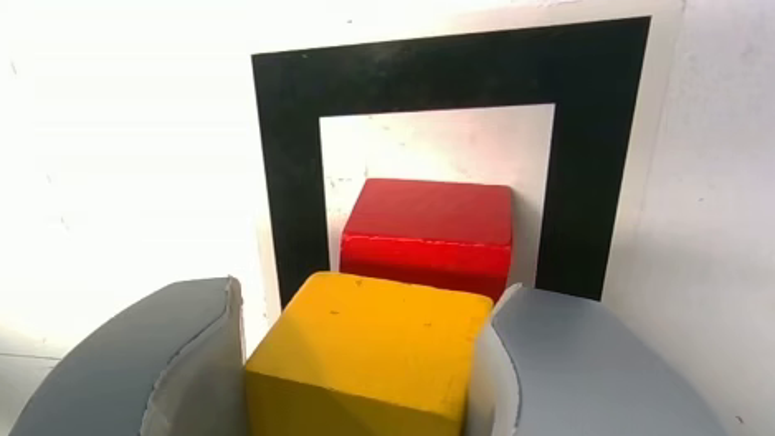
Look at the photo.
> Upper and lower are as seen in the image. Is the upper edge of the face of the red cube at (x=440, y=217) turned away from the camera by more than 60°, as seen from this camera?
Yes
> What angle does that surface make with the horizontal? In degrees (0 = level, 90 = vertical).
89°
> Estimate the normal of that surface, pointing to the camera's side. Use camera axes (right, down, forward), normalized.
(0.05, -0.93, -0.36)
